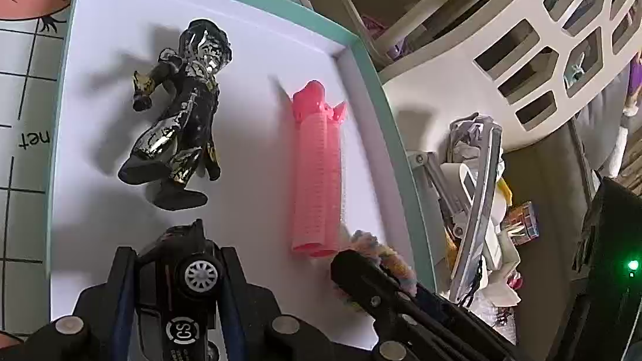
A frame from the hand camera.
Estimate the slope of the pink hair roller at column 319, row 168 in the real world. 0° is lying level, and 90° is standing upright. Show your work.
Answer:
Ends: upper column 318, row 80; lower column 314, row 256
Axis, lower to upper (right, down, forward): [0.02, -0.86, 0.51]
Up: [0.69, -0.37, -0.62]
Result: 1 deg.
